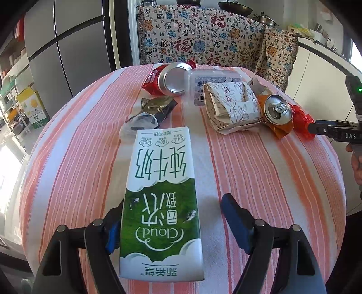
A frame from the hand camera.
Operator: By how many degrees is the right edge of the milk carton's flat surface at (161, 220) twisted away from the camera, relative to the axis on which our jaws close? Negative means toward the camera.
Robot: -4
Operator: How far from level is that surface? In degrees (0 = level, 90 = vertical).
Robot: 5°.
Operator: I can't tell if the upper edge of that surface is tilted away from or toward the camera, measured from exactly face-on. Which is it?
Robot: Away.
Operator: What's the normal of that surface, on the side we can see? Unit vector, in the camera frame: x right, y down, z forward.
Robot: x=-0.04, y=-0.70, z=-0.72
